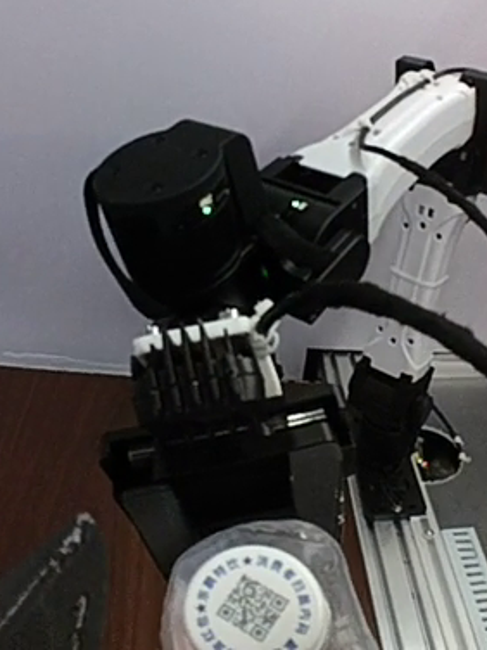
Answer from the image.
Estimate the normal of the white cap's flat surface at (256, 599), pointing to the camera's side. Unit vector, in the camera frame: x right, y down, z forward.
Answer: (-0.09, -0.57, -0.82)
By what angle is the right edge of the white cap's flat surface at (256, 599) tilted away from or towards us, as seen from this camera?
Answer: towards by 5°
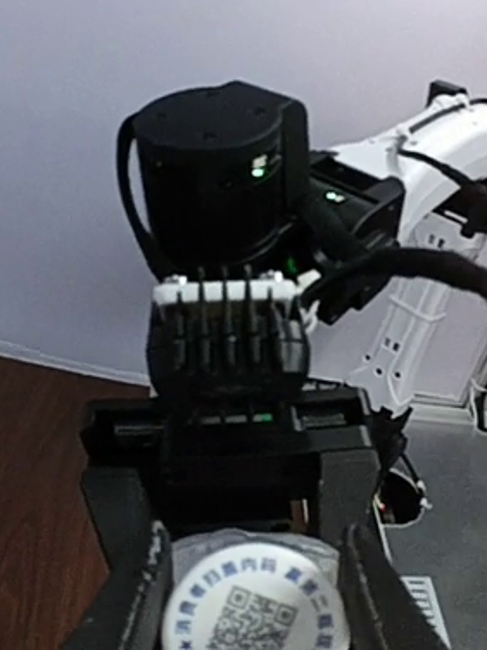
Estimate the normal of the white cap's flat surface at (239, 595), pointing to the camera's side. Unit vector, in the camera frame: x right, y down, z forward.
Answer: (-0.02, -0.39, -0.92)
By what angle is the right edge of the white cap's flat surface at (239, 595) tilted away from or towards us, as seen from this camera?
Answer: towards by 2°
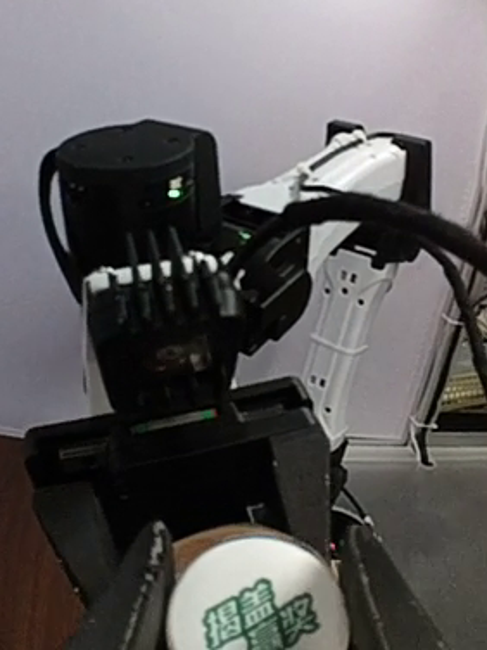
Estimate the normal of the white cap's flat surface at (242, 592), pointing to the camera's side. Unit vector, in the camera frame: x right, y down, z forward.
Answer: (0.02, -0.67, -0.74)
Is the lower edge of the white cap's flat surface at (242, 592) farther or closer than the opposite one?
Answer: closer
